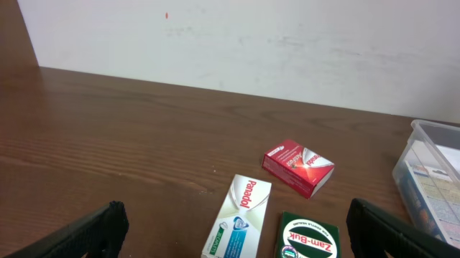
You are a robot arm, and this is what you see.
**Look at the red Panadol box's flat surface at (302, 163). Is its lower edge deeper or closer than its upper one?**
closer

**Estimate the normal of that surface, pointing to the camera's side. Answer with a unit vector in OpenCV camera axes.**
(0.10, -0.83, -0.55)

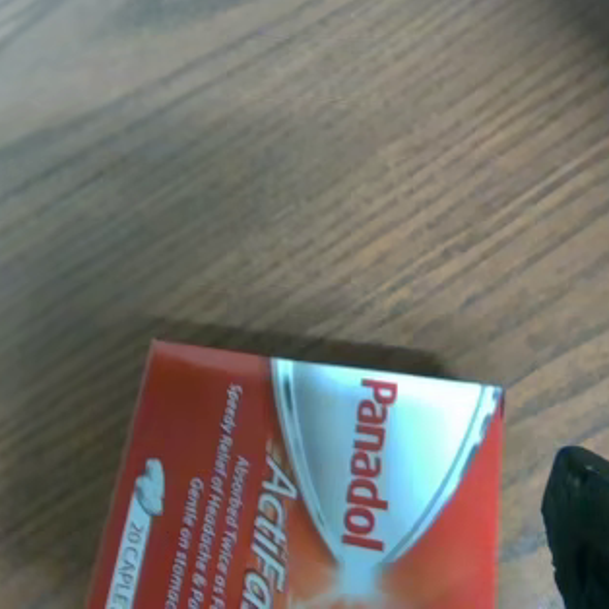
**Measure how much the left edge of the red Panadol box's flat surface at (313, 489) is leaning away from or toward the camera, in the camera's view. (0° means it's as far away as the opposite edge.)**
5 degrees away

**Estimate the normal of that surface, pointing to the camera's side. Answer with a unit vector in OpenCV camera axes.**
(-0.10, -0.36, -0.93)

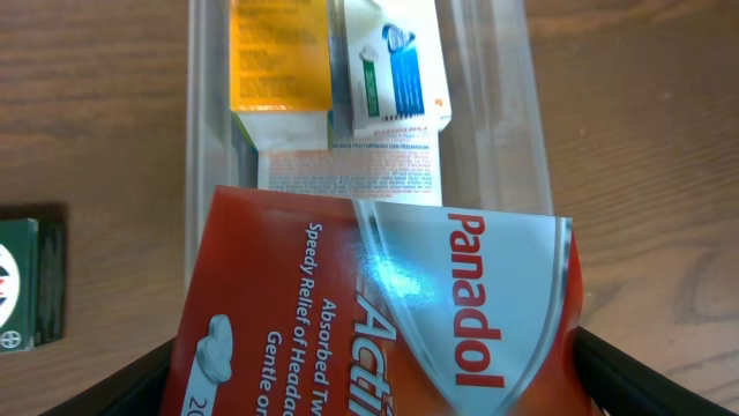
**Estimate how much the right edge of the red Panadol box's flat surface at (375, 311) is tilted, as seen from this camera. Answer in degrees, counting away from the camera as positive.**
1

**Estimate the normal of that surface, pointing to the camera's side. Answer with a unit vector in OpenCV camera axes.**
(0.01, -0.29, -0.96)

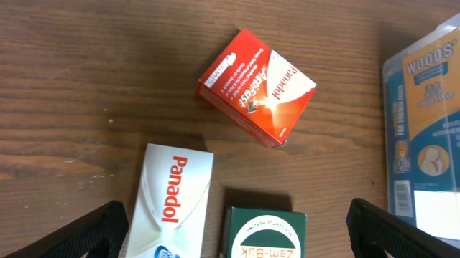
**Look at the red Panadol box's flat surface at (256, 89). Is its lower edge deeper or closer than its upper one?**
closer

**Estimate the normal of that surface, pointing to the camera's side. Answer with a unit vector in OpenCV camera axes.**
(0.24, -0.19, -0.95)

